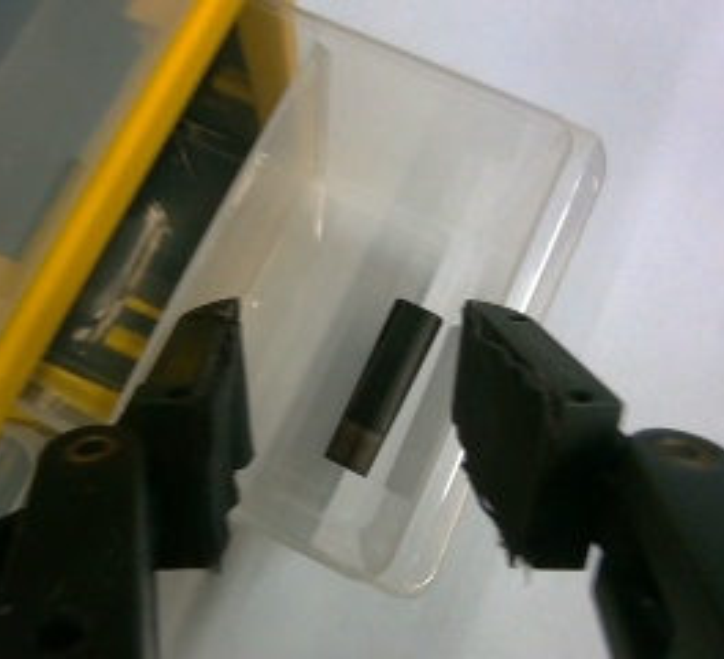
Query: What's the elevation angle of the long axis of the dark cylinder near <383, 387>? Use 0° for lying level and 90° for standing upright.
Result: 2 degrees
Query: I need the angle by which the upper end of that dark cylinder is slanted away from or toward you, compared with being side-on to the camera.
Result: Away by 6 degrees
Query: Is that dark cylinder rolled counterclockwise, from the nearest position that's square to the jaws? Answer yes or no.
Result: No
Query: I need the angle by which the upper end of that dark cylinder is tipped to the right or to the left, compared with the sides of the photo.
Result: Right by 26 degrees
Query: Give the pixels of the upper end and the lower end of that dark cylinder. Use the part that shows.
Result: <422, 307> and <344, 467>
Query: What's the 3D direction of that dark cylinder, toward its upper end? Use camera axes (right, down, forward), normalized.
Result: [0.44, -0.88, 0.17]
